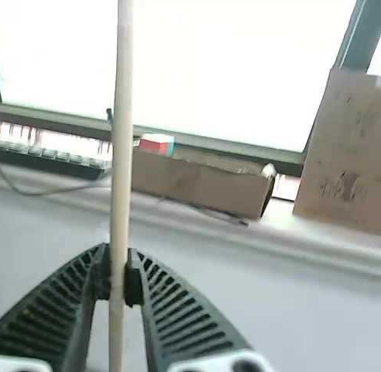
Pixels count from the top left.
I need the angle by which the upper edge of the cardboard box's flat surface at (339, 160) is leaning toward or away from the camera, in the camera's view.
Toward by 4°
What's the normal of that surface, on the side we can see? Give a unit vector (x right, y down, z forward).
(-0.22, 0.14, -0.97)
